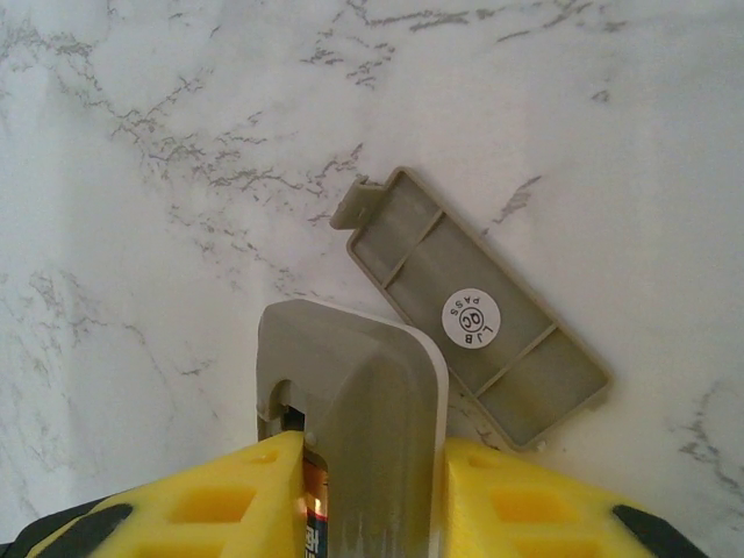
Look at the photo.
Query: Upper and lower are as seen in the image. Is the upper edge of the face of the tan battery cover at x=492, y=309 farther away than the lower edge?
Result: No.
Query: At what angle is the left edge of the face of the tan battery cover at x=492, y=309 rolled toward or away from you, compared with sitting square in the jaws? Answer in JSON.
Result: {"direction": "away", "degrees": 37}
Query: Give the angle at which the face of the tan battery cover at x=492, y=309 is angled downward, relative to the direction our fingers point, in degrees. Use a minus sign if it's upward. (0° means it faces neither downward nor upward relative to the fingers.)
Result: -15
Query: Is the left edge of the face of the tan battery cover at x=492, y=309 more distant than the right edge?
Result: Yes.
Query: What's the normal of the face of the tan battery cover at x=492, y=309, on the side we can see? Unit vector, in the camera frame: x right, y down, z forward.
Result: (-0.61, 0.13, -0.78)
